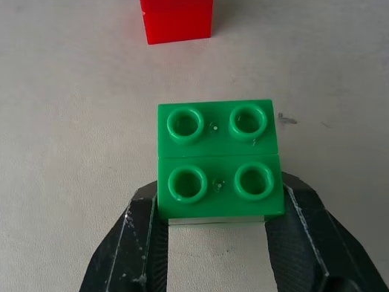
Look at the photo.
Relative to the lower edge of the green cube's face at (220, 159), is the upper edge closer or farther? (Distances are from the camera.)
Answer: Farther.
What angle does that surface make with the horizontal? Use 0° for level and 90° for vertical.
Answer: 8°.
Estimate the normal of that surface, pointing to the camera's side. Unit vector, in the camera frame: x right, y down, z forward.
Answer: [-0.04, -0.26, -0.97]
